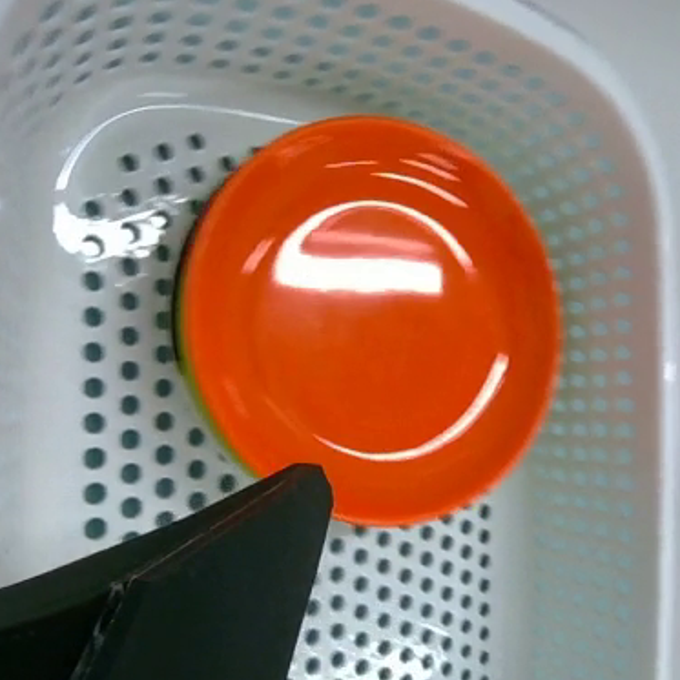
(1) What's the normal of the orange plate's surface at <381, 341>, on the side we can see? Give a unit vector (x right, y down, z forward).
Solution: (0.35, -0.06, -0.94)
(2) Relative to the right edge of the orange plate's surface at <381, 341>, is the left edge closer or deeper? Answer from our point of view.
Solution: closer
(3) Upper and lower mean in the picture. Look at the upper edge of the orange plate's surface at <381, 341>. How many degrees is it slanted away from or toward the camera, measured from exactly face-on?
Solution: away by 4°
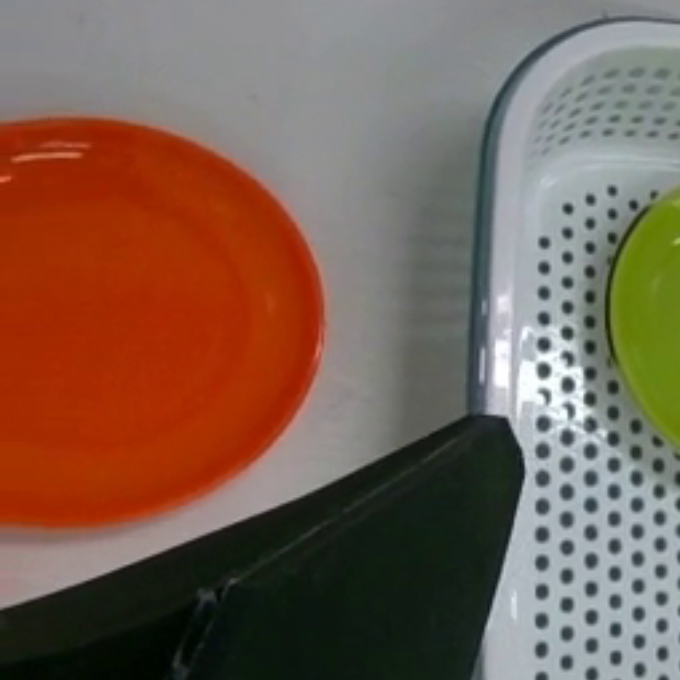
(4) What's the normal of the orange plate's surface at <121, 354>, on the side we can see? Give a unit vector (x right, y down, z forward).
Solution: (0.06, -0.21, -0.98)
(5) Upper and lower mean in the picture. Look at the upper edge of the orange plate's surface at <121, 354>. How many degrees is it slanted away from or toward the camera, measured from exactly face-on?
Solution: away by 12°
